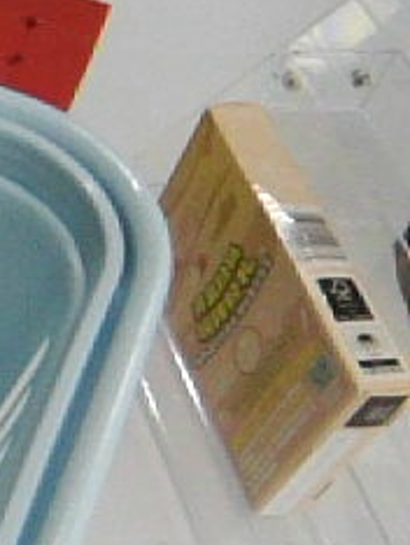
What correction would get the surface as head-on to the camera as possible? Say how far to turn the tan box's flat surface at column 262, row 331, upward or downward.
Turn it up by 1 deg.
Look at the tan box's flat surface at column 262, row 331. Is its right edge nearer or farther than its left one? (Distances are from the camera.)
Nearer.
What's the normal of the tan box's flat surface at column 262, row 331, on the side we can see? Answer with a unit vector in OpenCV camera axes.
(-0.86, 0.00, -0.52)
